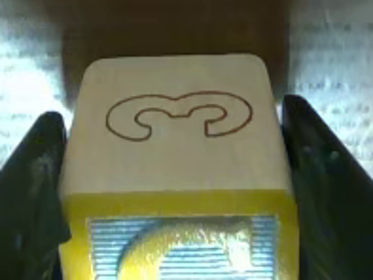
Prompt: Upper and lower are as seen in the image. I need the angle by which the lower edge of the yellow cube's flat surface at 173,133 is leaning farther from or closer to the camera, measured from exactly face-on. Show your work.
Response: Normal (right, down, forward): (-0.04, -0.73, -0.68)
Result: closer by 48 degrees

